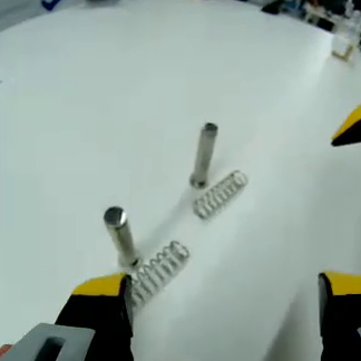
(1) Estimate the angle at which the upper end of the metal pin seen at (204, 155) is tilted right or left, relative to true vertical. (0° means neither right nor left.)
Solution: 0°
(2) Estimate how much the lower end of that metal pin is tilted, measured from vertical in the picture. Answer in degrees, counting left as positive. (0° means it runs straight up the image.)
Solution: 13
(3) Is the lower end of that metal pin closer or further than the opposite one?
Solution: further
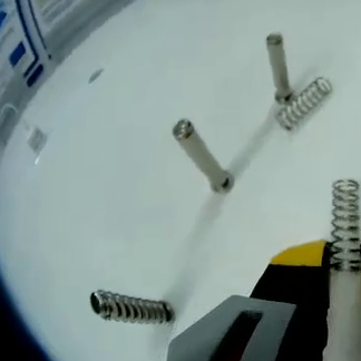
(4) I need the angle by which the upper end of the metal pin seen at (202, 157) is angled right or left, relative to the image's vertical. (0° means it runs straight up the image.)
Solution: left by 37°
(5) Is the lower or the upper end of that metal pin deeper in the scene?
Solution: lower
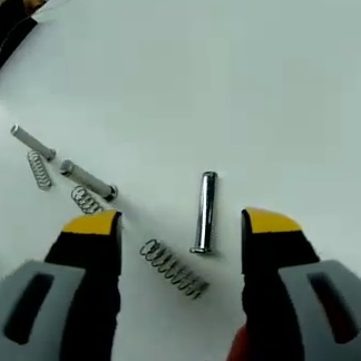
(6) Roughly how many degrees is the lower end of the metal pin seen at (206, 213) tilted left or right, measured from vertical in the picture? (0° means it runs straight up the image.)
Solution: left by 5°
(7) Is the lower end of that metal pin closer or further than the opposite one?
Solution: closer
